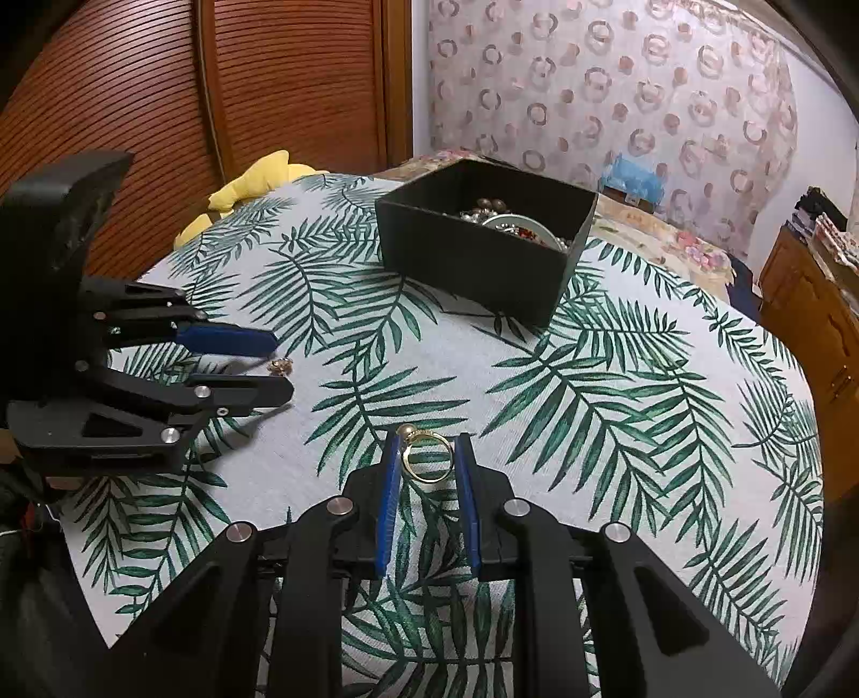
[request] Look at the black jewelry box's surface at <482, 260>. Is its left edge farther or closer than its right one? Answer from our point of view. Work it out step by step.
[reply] Normal (right, down, forward): x=-0.53, y=0.65, z=-0.55
Result: Farther
